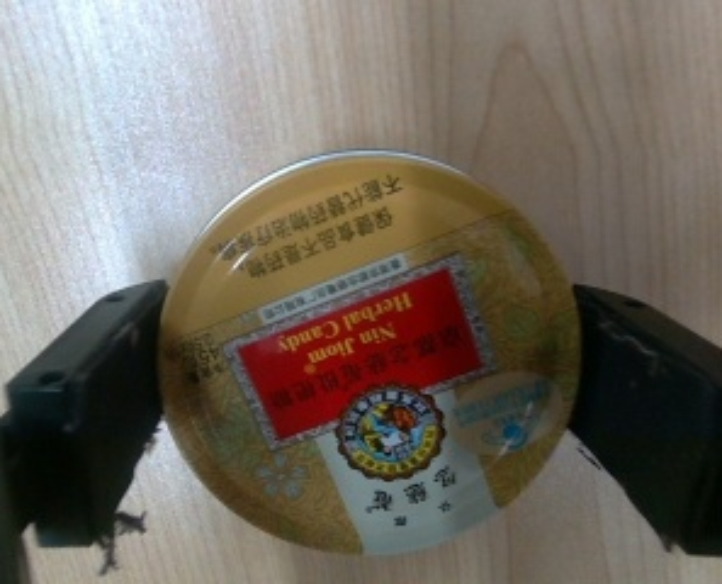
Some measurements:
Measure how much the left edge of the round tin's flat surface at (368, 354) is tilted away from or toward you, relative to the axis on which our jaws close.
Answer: Away by 1 degree.
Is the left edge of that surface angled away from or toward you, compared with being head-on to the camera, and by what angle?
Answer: Toward by 5 degrees.
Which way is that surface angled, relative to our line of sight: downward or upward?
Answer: Down.
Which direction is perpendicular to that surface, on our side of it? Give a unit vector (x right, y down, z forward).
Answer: (0.08, 0.20, -0.98)
